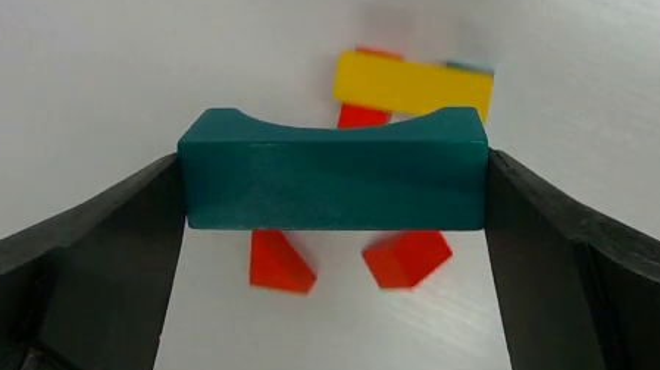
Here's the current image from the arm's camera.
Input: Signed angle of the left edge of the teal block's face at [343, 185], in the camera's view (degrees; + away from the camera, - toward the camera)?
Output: 5
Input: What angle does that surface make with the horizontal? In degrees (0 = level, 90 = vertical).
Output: 12 degrees
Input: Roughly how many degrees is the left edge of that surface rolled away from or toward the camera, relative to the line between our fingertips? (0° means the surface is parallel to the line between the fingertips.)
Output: away by 3 degrees
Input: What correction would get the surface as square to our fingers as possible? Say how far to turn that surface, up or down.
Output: turn it down by 37 degrees
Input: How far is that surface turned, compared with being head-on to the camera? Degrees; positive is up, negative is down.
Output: -23
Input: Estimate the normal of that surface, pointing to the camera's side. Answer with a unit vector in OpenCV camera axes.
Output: (-0.10, 0.38, -0.92)
